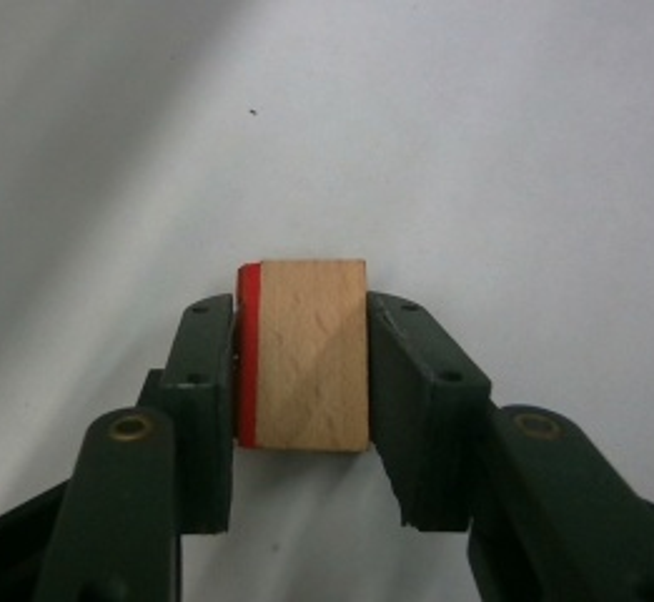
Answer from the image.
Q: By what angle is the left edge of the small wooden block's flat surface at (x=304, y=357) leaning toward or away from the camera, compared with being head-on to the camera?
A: 3 deg toward.
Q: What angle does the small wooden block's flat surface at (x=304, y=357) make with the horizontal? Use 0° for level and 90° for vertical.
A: 4 deg.
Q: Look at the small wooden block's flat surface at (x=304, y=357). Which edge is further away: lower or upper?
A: Upper.
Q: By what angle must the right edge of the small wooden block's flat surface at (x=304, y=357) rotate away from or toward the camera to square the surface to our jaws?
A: Turn it 2 deg away from the camera.
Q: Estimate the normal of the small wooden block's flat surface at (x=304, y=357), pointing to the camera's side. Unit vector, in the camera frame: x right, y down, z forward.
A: x=0.10, y=-0.25, z=-0.96
